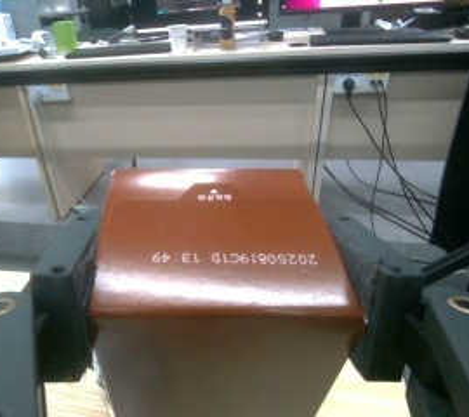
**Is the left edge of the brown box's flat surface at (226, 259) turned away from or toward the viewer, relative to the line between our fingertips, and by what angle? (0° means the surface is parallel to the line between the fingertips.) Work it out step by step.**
Normal (right, down, forward): x=0.10, y=-0.78, z=-0.62
Line between the fingertips: x=0.99, y=0.01, z=0.16
Result: 0 degrees

